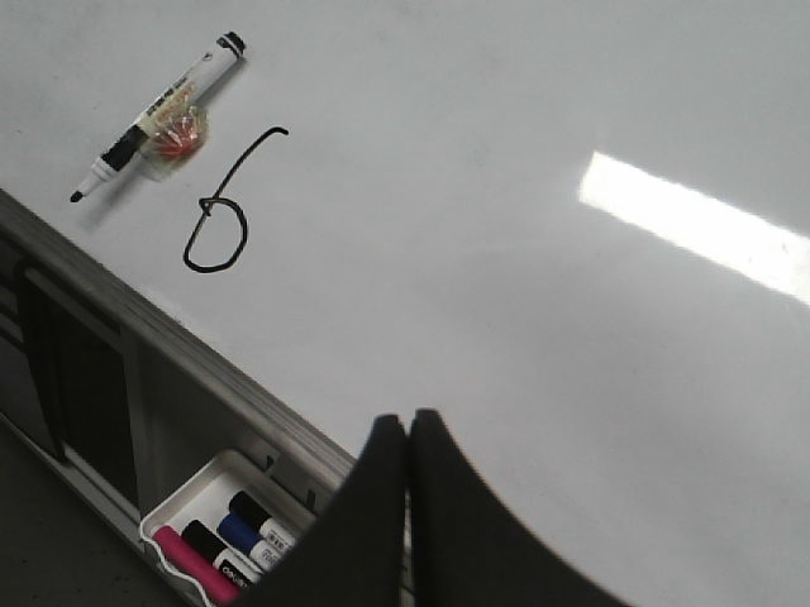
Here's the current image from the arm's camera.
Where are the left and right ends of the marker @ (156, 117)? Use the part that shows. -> (69, 200) and (239, 37)
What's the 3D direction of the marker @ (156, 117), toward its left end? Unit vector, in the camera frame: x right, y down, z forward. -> x=-0.67, y=0.74, z=-0.12
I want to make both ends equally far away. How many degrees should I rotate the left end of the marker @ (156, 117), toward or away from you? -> Turn it away from me by 4°
